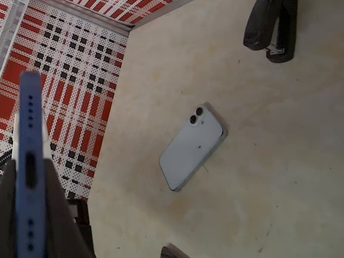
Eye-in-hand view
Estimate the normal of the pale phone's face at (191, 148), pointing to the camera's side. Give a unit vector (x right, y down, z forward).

x=-0.78, y=-0.26, z=-0.57

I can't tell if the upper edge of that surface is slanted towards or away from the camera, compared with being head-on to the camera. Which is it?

away from the camera

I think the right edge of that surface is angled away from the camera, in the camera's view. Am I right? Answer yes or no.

no

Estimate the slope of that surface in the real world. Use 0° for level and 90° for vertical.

1 degree

